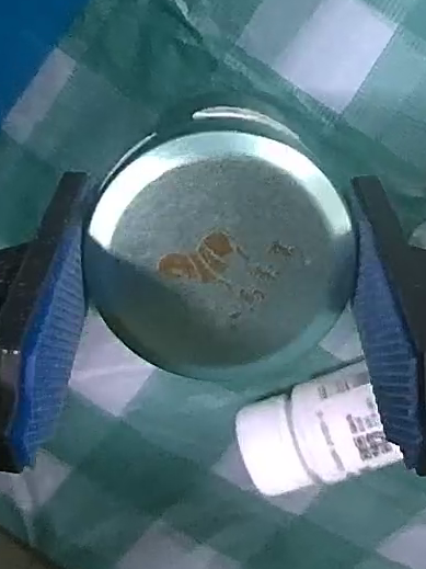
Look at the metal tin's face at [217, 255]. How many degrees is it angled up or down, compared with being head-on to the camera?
down by 18 degrees
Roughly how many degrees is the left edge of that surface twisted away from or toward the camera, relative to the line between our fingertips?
away by 4 degrees
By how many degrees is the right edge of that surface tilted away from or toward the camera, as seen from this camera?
toward by 4 degrees
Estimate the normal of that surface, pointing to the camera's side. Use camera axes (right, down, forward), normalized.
x=-0.07, y=0.36, z=-0.93
